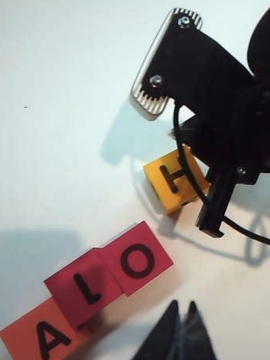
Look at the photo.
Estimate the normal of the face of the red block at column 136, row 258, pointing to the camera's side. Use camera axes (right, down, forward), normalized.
(-0.11, -0.22, -0.97)
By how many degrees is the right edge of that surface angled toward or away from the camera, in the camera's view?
6° toward
